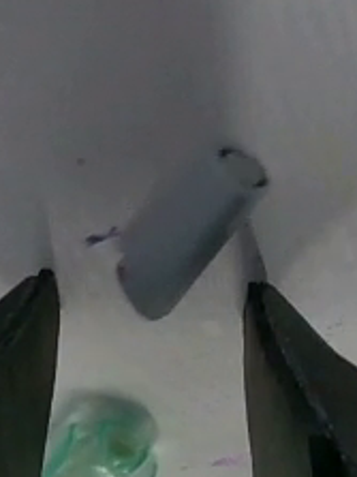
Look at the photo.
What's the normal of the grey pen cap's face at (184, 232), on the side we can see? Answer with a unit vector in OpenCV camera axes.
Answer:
x=-0.05, y=0.58, z=-0.81
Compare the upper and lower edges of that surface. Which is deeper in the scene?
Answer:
lower
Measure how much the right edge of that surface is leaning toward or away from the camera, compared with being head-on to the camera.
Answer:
toward by 3 deg
